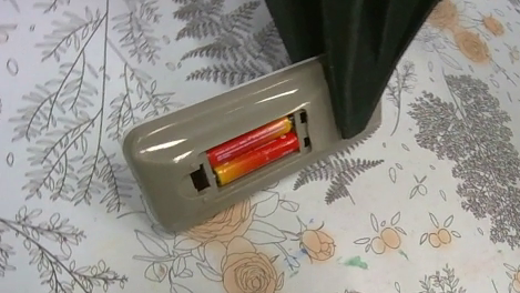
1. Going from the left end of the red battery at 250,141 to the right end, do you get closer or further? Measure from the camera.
further
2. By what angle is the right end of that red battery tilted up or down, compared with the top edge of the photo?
up by 24°
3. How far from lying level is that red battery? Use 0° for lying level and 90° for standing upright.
4°
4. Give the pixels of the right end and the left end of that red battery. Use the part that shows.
292,122 and 208,160
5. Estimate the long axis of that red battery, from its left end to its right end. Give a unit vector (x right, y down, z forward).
(0.84, -0.40, 0.36)
